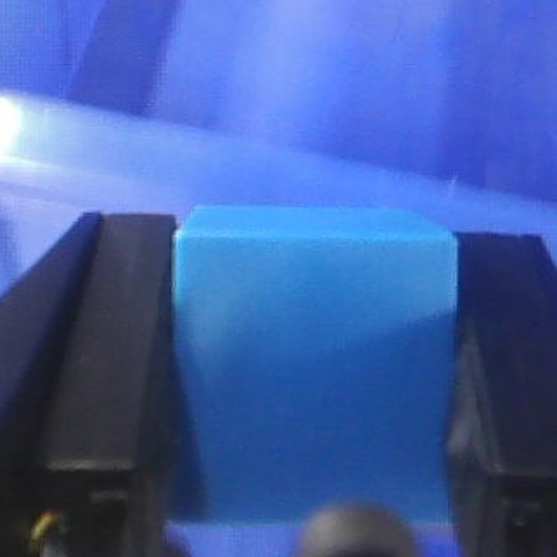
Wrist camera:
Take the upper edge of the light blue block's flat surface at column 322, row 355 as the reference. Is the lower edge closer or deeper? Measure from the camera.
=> deeper
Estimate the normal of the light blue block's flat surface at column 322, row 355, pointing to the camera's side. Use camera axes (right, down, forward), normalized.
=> (-0.02, 0.35, -0.94)
